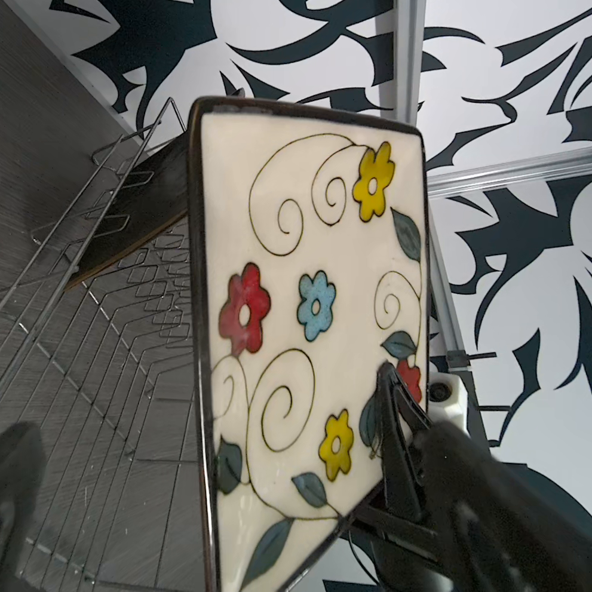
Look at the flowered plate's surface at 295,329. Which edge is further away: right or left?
right
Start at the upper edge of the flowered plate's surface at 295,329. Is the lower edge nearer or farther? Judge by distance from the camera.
farther
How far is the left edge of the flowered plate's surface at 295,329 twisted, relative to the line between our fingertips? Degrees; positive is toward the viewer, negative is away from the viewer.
40
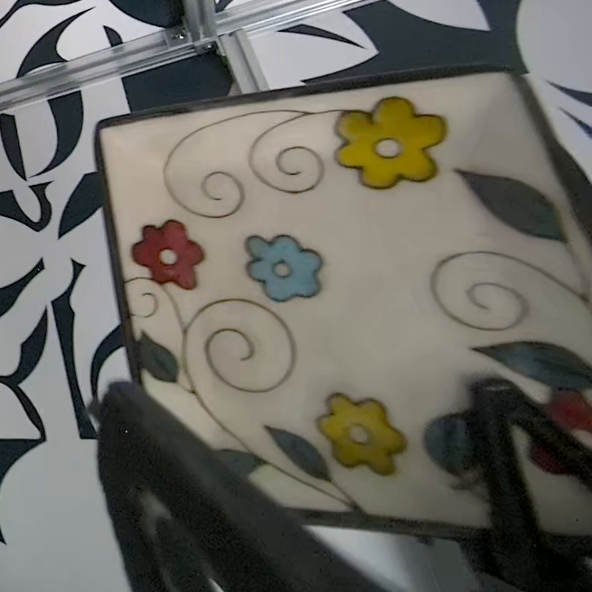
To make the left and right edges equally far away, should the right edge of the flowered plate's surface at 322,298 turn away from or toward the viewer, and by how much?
turn it toward the viewer by 14°
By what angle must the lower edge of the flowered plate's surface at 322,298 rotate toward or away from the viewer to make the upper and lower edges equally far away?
turn it away from the viewer by 1°
